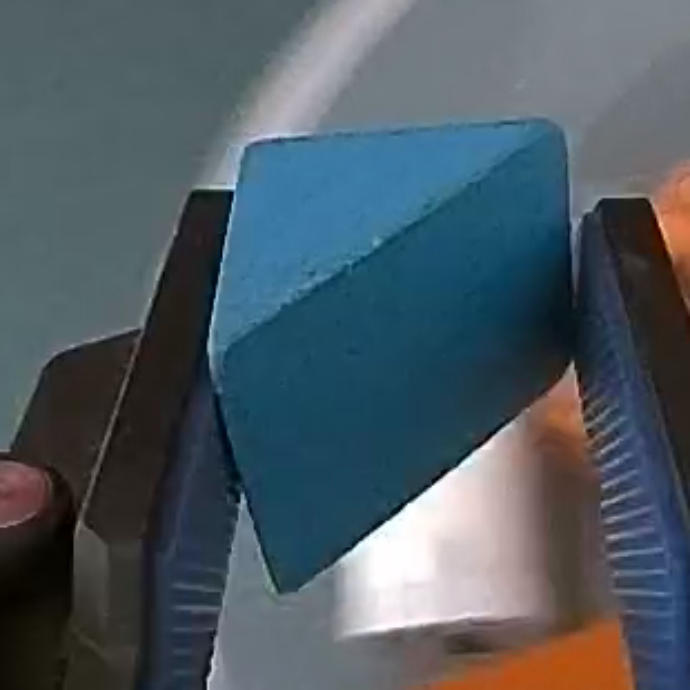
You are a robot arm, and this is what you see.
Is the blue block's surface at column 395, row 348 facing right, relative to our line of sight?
yes

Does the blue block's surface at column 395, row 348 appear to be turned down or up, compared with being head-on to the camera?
down

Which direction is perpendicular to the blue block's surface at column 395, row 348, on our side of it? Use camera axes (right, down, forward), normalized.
x=0.62, y=0.41, z=-0.67

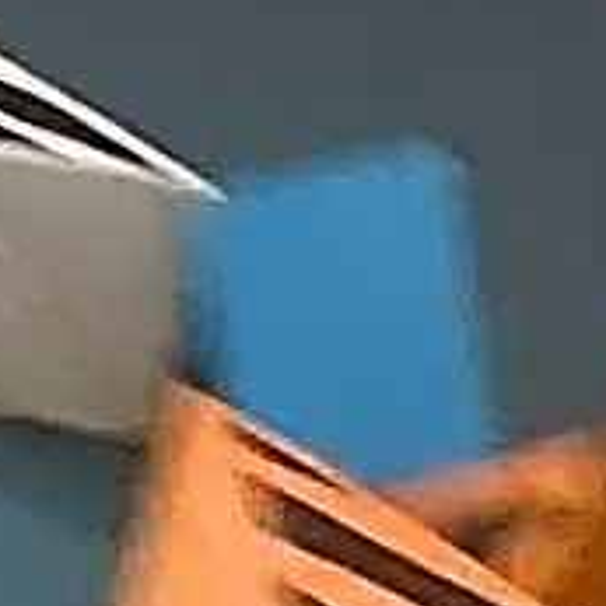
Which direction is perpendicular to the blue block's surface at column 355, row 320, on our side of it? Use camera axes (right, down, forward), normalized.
x=-0.52, y=-0.09, z=-0.85

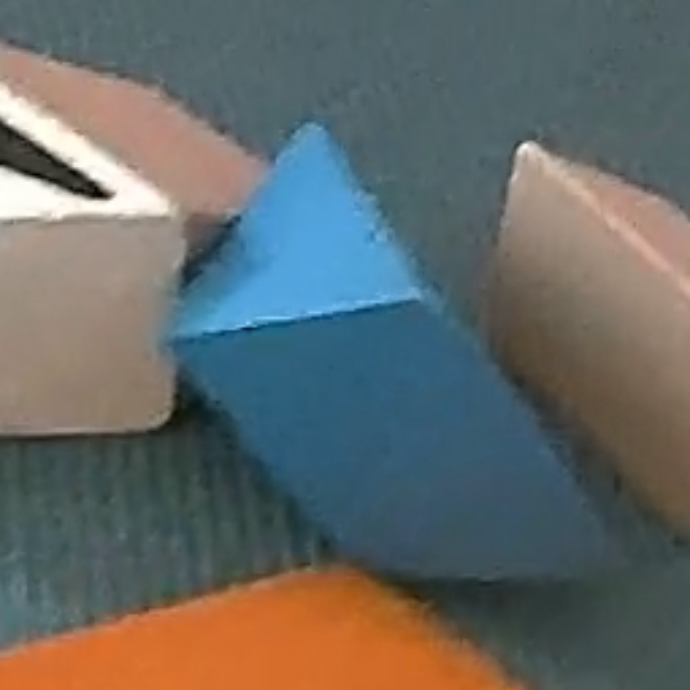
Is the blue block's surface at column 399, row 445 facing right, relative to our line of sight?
no

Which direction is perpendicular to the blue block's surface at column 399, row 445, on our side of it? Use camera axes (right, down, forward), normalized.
x=-0.21, y=0.68, z=-0.71

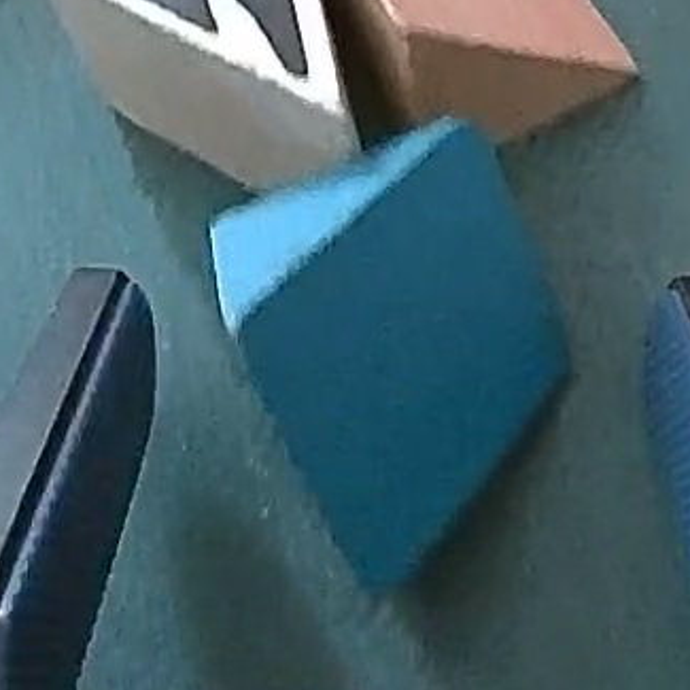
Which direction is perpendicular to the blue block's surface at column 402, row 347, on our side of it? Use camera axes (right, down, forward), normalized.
x=0.66, y=0.12, z=-0.74

